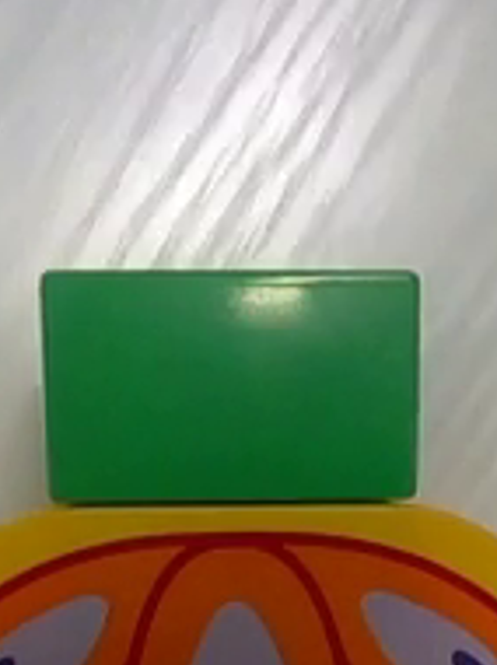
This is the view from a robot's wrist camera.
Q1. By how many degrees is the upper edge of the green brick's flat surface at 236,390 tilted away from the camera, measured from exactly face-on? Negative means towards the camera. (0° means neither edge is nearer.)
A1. -3

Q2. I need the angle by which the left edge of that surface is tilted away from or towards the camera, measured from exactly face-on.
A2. Away by 1 degree.

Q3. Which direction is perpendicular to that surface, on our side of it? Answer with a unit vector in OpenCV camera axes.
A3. (-0.01, 0.01, -1.00)

